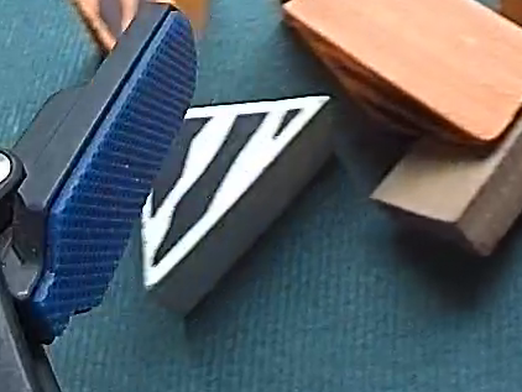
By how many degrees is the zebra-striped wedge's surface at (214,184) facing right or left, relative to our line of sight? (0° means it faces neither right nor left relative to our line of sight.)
12° left.
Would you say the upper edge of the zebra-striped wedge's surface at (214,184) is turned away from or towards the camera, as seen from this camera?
Away.
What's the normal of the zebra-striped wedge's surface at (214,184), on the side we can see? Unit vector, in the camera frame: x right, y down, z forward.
x=-0.14, y=-0.33, z=-0.93
